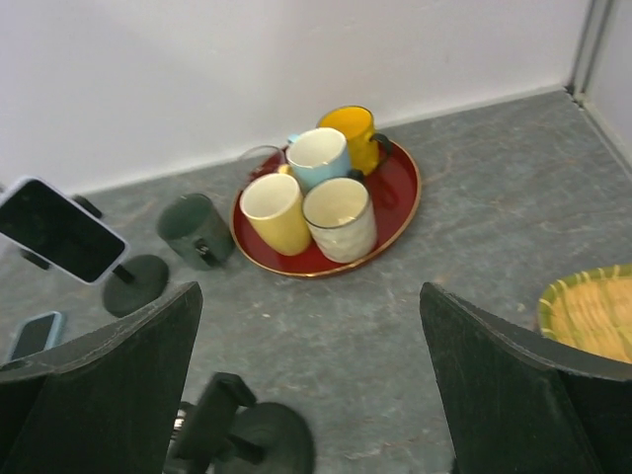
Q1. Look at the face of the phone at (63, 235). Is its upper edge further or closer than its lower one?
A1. Closer

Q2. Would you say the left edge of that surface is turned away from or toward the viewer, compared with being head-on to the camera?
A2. Toward

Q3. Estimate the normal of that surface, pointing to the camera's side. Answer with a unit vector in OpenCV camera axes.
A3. (0.70, 0.32, -0.64)

